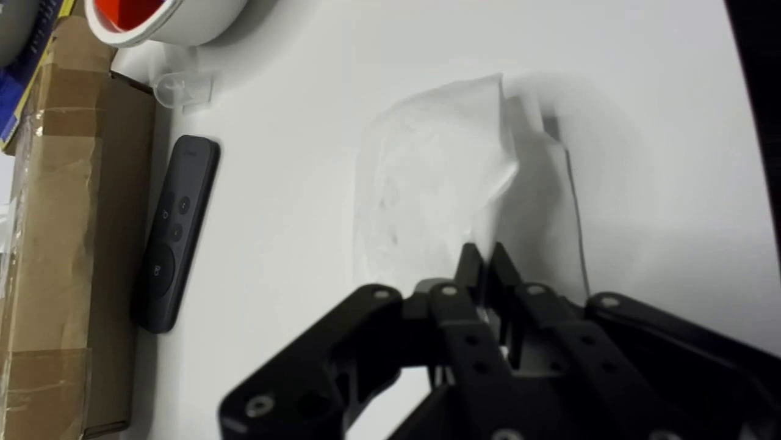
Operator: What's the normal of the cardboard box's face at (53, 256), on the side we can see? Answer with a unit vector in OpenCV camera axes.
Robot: (0.24, -0.20, -0.95)
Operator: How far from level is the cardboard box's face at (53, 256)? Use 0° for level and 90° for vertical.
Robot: 46°.
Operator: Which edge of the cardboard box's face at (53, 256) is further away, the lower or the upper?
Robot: The upper edge.
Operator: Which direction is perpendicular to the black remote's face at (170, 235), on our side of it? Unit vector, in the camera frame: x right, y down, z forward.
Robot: (-0.51, -0.16, -0.85)
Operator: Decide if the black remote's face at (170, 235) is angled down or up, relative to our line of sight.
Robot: Up.
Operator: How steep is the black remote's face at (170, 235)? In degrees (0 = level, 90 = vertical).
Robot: 1°.
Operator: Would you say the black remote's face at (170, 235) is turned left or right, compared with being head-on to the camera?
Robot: Left.
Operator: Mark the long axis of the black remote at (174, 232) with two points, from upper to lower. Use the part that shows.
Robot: (199, 137) and (148, 332)
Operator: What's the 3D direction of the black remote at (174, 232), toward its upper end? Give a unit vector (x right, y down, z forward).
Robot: (0.23, -0.97, 0.05)
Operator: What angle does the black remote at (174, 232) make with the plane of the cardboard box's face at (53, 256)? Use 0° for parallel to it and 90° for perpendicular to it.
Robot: 12°.
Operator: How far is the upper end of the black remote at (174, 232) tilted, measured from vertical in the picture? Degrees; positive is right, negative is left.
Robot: 15
